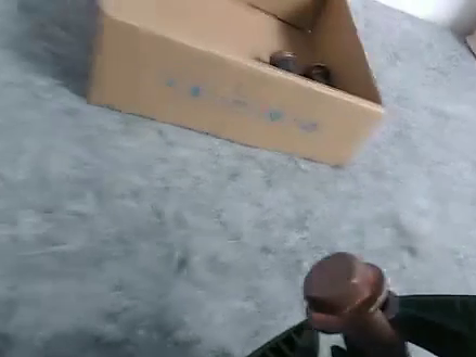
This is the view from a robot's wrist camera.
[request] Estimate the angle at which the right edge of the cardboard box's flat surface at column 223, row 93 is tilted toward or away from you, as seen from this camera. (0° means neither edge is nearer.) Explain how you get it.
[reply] Normal (right, down, forward): x=0.08, y=0.75, z=-0.66
Result: away by 4 deg
